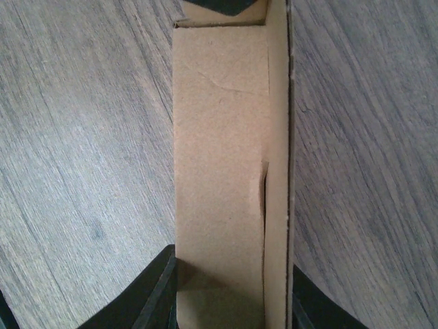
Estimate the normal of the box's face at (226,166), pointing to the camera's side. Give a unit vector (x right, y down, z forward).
x=-0.03, y=-0.04, z=-1.00

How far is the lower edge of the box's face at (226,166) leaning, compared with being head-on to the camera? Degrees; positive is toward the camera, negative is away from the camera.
2

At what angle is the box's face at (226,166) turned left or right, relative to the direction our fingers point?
left by 1 degree

